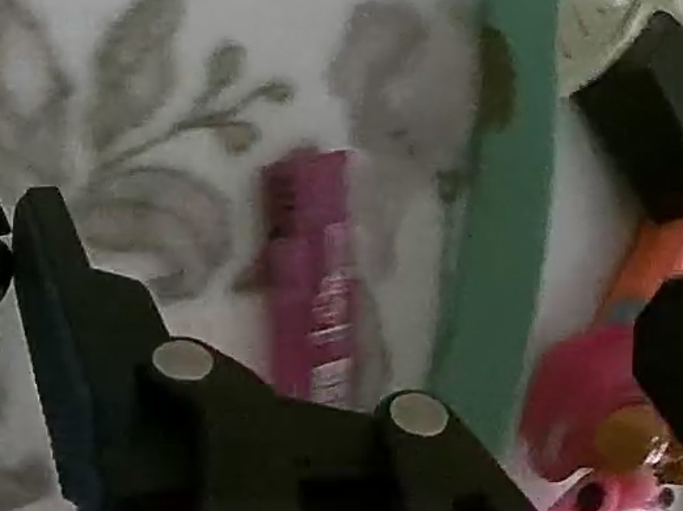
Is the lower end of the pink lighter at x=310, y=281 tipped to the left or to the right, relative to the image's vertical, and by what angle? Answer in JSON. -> {"direction": "right", "degrees": 4}
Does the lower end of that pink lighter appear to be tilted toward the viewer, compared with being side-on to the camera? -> nope
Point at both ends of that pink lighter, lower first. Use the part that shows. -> x=315, y=409 and x=298, y=152
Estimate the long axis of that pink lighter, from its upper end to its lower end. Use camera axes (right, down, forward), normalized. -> (0.11, 0.99, 0.13)
